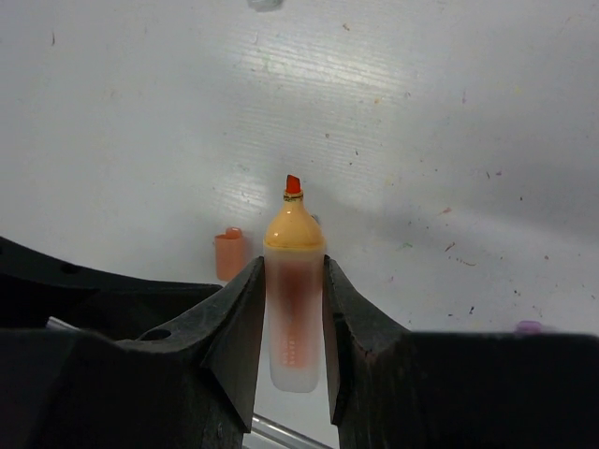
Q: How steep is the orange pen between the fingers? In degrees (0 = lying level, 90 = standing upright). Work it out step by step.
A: Ends: lower column 297, row 392; upper column 290, row 176
Axis, upper to lower (right, down, forward): x=0.02, y=0.92, z=0.39
Up: x=-0.33, y=0.24, z=-0.91
Result: 9°
